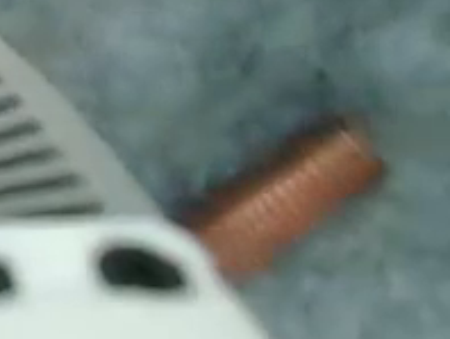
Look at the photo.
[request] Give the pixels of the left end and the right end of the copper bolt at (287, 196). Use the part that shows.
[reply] (209, 255) and (366, 135)
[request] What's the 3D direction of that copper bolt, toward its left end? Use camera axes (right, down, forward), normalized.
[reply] [-0.77, 0.64, 0.06]
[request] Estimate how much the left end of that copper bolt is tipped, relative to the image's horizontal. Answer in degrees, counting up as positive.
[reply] -37
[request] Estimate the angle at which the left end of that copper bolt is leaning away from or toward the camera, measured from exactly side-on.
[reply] 2° away
